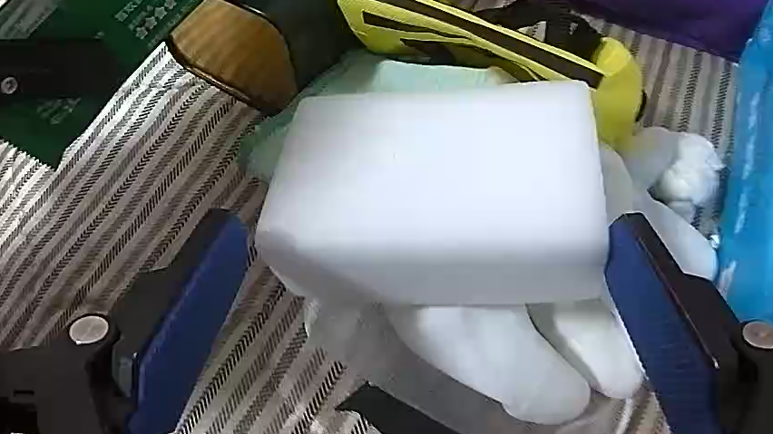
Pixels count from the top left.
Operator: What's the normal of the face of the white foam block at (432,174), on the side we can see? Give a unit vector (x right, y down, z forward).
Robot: [-0.20, -0.44, -0.87]
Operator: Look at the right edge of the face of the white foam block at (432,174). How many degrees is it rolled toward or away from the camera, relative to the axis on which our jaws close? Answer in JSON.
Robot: {"direction": "toward", "degrees": 9}
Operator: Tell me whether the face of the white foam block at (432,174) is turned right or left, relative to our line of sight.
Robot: left
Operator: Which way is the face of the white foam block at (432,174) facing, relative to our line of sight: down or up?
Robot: up
